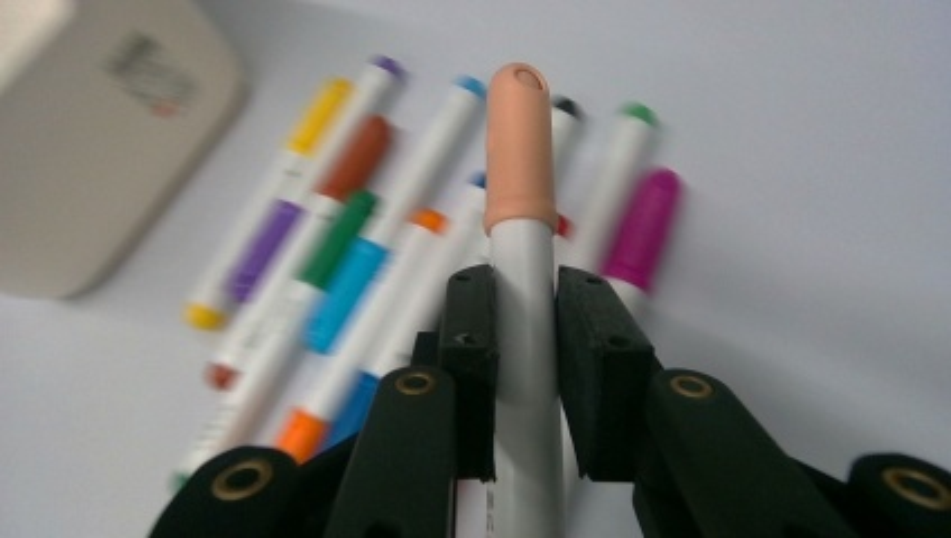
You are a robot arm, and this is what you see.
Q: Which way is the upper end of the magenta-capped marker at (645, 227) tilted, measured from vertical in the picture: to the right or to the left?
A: To the right
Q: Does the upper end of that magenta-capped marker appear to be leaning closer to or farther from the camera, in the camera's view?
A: Farther from the camera
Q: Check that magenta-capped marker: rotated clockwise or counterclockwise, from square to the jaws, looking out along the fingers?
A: Clockwise
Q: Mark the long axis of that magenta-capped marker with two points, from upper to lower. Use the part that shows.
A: (668, 169) and (623, 283)
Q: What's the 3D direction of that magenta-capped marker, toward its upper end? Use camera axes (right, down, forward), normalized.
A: (0.42, -0.86, 0.28)
